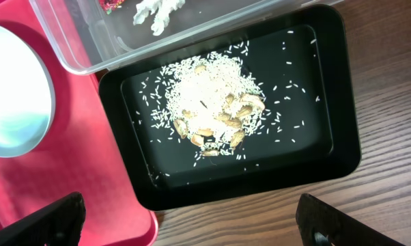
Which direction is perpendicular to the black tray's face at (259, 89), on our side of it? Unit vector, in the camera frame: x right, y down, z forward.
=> [-0.07, 0.23, -0.97]
